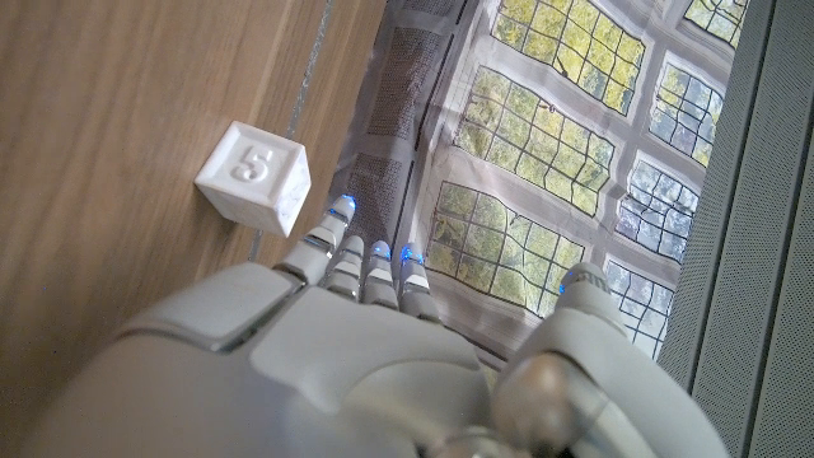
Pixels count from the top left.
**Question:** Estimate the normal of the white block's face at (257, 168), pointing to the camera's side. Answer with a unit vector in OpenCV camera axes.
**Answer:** (0.16, -0.40, -0.90)

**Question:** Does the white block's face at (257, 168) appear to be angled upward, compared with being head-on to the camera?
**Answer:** Yes.

